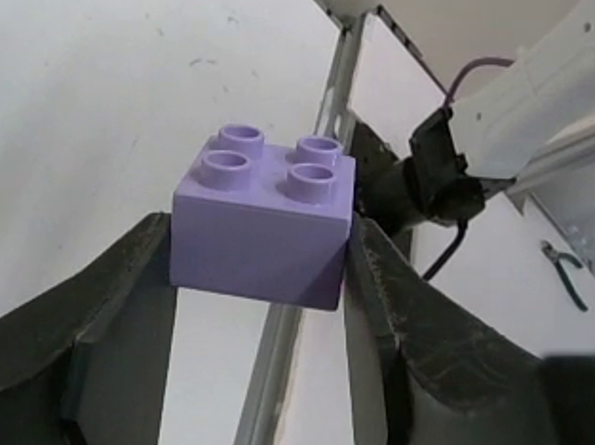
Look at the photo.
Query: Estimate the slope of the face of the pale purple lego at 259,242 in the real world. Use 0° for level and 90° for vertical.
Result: 71 deg
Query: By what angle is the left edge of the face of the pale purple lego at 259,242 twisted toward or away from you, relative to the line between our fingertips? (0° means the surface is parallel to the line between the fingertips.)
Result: 5 deg away
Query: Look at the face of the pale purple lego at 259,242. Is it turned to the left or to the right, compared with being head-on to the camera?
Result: left
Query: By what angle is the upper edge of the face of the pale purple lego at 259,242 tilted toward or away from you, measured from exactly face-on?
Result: 25 deg toward
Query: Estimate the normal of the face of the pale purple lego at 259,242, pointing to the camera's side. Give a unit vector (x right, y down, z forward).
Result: [-0.09, 0.39, -0.91]
